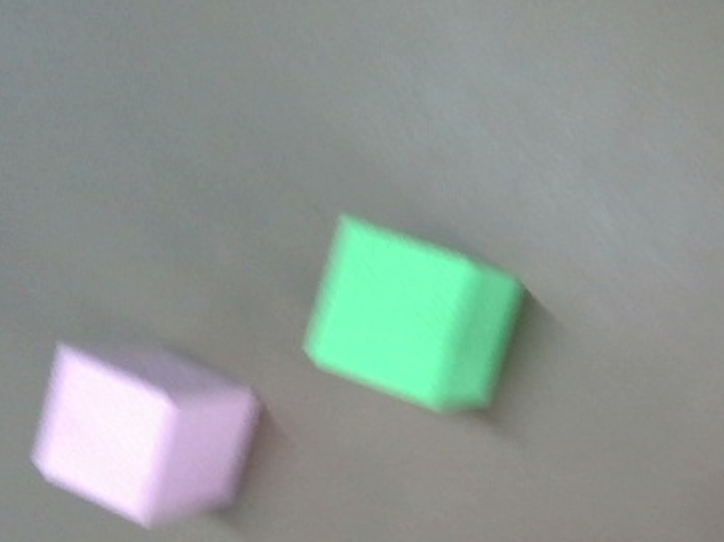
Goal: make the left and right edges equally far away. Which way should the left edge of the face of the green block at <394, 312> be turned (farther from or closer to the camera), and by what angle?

turn it closer to the camera by 25 deg

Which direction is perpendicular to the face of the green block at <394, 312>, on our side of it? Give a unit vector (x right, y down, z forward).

x=-0.45, y=-0.11, z=-0.89

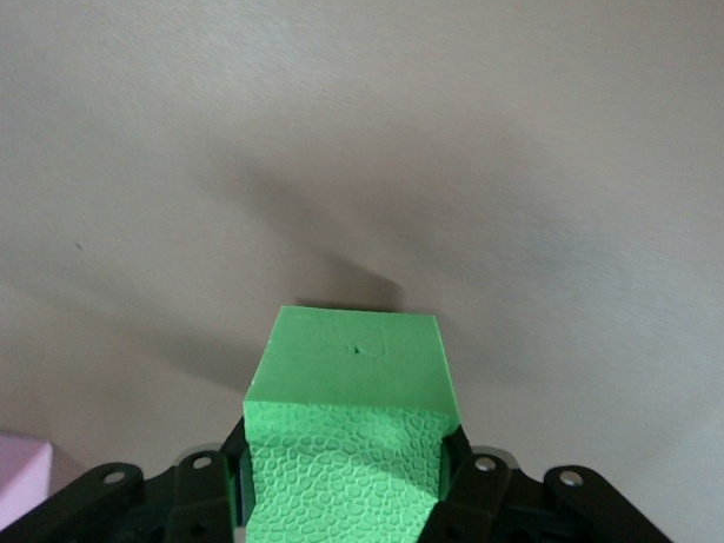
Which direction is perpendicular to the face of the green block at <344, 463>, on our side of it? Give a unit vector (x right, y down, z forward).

x=0.02, y=0.27, z=-0.96

